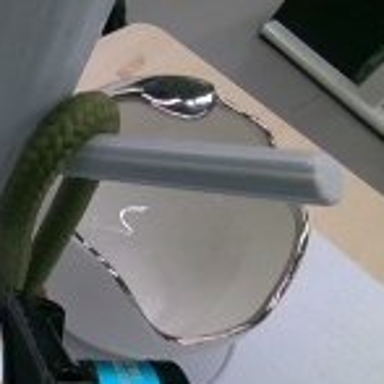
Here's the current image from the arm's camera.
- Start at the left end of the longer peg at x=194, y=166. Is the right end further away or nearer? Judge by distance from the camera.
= nearer
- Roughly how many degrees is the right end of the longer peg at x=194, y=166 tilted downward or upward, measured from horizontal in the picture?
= 6 deg down
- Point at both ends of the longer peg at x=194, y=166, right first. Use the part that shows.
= x=345, y=182 and x=66, y=153
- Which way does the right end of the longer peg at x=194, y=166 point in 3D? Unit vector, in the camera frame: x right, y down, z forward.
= (0.87, 0.17, -0.46)
